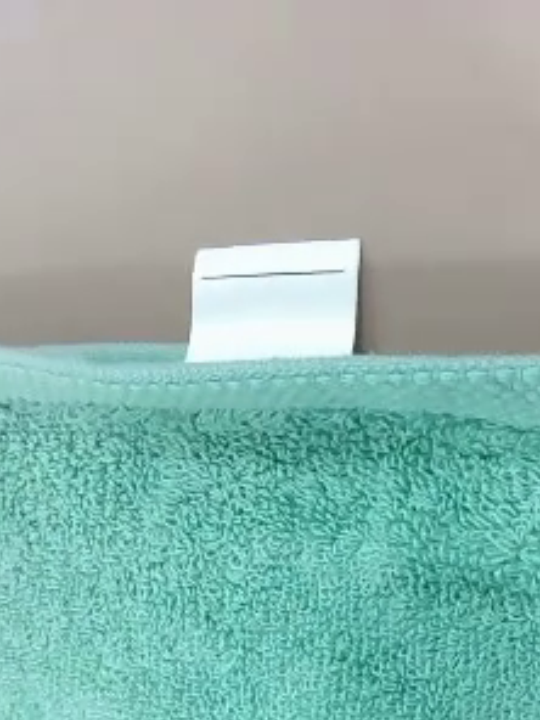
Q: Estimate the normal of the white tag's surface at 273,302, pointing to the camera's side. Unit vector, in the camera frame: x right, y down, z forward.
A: (-0.45, -0.04, -0.89)
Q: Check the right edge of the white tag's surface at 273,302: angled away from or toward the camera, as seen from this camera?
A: Toward the camera.
